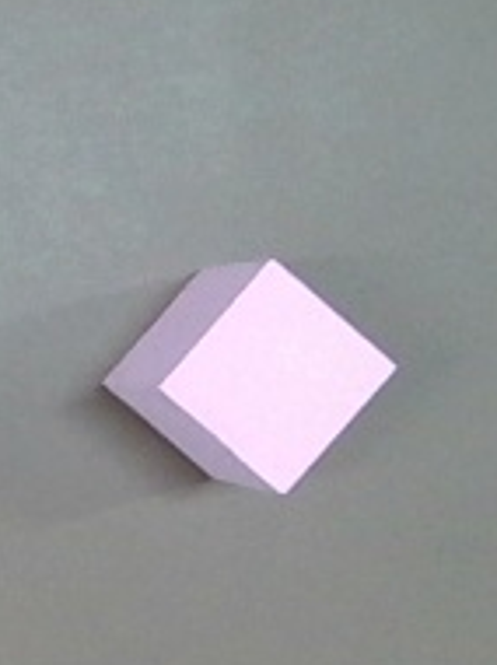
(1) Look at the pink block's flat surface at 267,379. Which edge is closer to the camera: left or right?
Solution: the left edge
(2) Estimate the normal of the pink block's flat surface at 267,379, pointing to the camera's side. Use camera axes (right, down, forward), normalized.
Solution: x=0.36, y=0.01, z=-0.93
